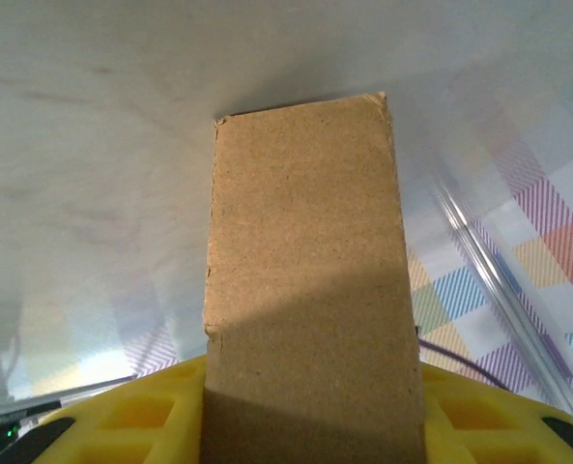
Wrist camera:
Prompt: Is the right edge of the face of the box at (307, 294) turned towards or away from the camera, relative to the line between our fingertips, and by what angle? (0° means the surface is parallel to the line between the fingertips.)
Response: 9° towards the camera.

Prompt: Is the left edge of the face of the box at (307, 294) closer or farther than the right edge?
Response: Farther.

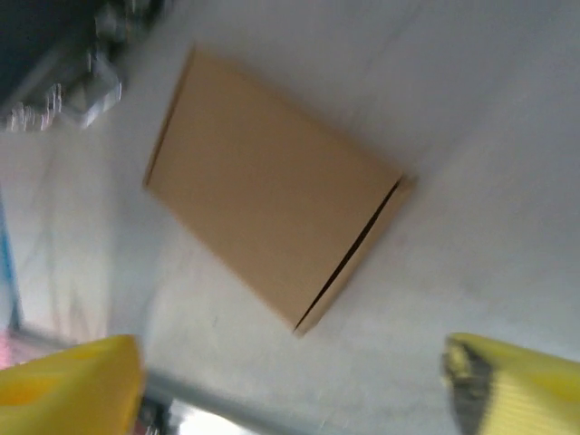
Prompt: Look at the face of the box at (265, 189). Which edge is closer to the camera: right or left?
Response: The right edge.

